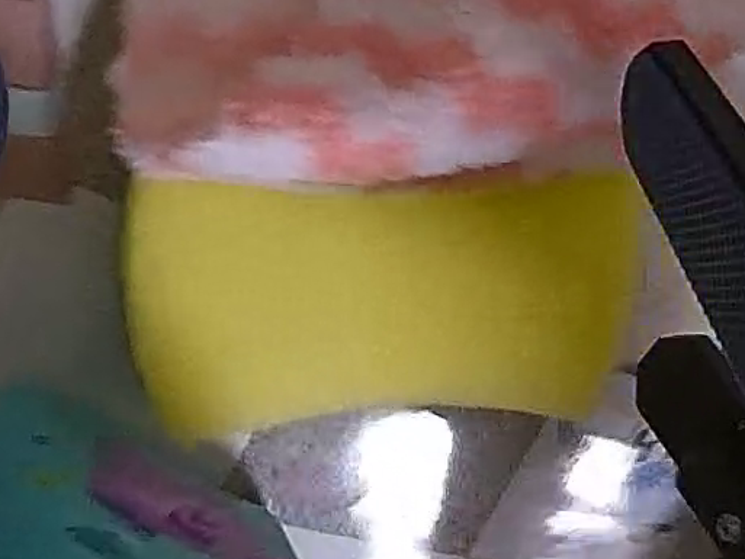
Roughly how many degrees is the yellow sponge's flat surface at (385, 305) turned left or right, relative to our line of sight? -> Right by 20 degrees
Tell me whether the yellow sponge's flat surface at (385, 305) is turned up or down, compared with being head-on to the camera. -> Down
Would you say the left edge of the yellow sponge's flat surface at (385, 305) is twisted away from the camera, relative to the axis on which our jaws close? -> No
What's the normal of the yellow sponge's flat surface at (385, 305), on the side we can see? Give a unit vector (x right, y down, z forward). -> (0.30, 0.36, -0.88)
